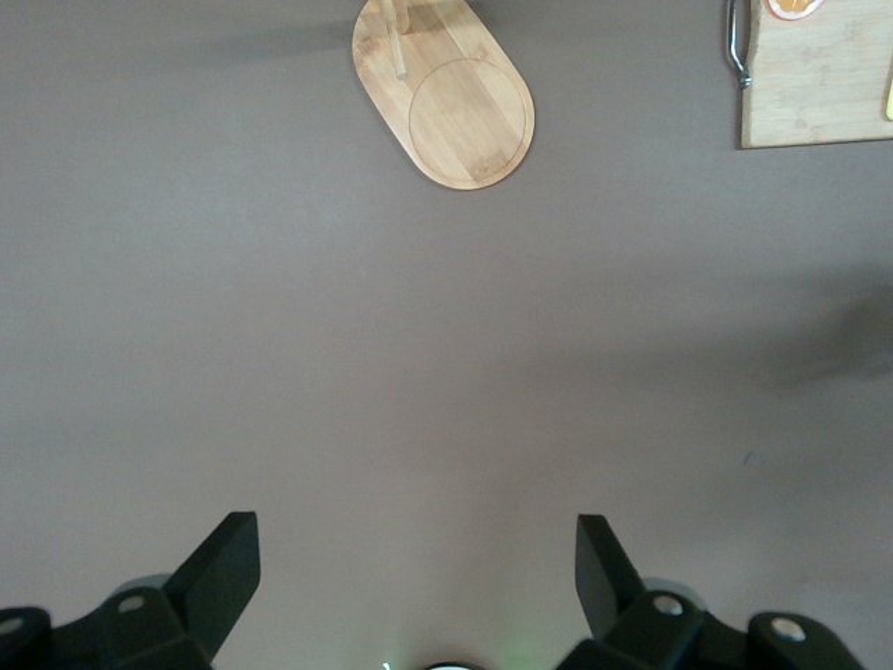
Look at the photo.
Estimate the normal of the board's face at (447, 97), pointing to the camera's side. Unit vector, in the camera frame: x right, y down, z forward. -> x=-0.02, y=0.20, z=-0.98
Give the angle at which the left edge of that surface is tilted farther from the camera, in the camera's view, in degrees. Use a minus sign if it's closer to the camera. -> 1
